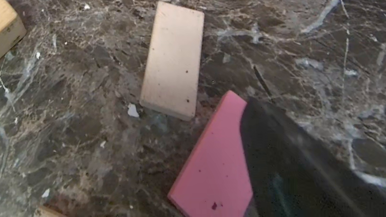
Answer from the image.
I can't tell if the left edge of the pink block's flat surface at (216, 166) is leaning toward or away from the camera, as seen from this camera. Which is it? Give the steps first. Normal (right, down, forward): x=0.19, y=-0.21, z=-0.96
Result: toward
